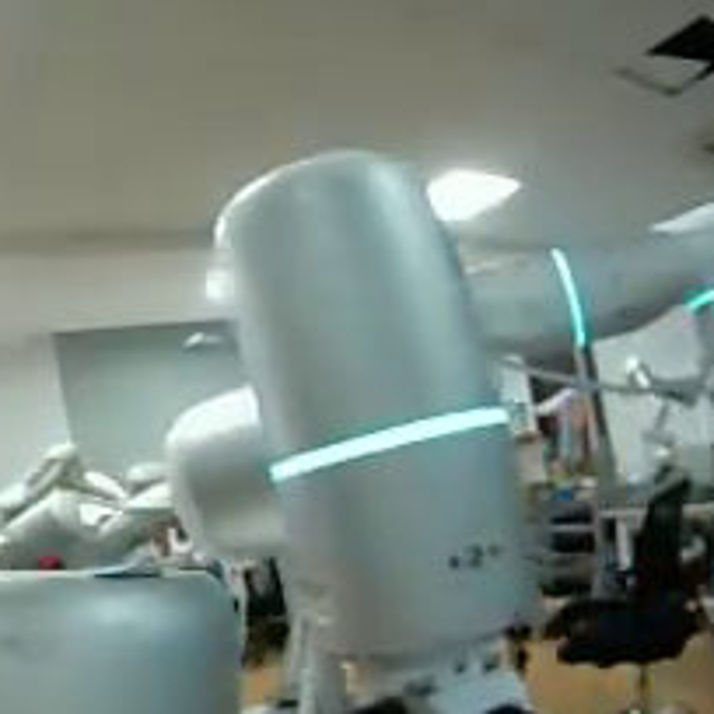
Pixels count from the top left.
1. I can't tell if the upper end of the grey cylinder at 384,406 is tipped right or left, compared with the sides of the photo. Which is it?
Left.
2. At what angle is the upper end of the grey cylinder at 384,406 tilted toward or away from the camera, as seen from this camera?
6° away.
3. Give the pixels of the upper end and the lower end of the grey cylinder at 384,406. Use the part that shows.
307,160 and 434,660
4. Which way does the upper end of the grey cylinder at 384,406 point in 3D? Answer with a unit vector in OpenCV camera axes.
[-0.26, -0.95, 0.16]
